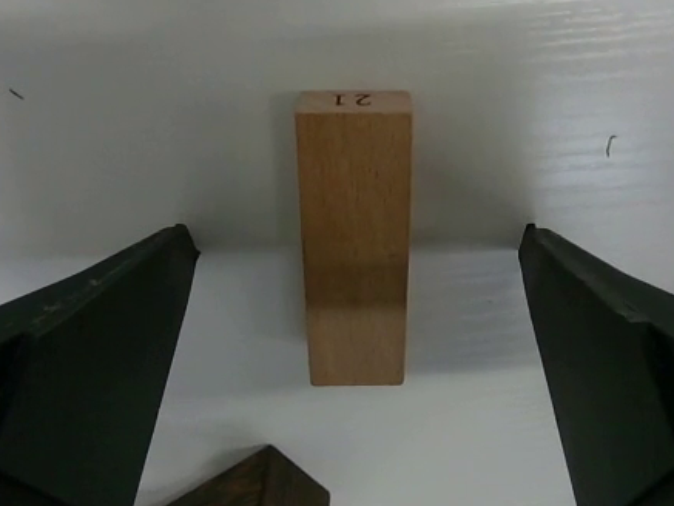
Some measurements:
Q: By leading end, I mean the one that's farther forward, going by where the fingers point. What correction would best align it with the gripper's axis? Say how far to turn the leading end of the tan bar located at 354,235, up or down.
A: turn it down by 65°
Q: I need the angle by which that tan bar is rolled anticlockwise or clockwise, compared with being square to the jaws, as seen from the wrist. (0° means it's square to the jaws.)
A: 0°
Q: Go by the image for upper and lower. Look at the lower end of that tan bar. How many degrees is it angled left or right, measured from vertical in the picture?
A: right by 1°
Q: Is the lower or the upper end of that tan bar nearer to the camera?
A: upper
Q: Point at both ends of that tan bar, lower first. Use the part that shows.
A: 358,385 and 351,91
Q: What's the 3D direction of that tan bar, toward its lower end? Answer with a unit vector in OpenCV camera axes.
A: [0.04, 0.84, 0.54]
